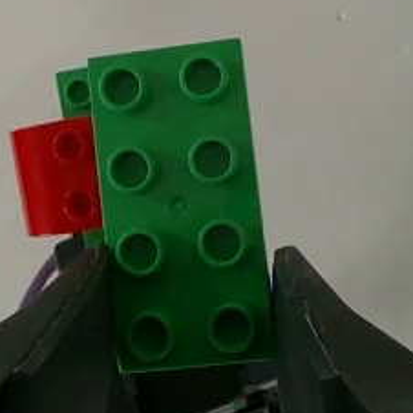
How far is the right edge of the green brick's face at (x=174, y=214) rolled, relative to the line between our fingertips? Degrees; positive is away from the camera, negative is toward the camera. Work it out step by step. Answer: Normal (right, down, forward): [-0.08, 0.00, -1.00]
Line between the fingertips: [1.00, -0.01, -0.03]
Result: -3
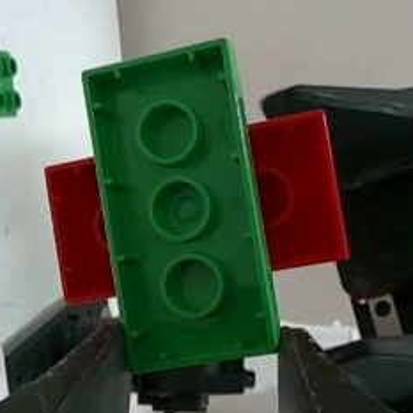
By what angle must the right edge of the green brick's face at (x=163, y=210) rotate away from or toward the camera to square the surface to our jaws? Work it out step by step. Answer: Normal (right, down, forward): [-0.22, -0.08, -0.97]
Line between the fingertips: [1.00, -0.01, -0.05]
Result: turn it 10° away from the camera
